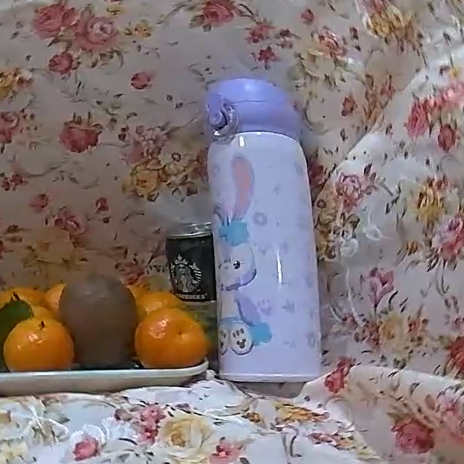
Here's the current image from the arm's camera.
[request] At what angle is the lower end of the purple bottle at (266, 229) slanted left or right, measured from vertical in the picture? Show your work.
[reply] Ends: lower (270, 385); upper (249, 77)
Result: 4 deg right.
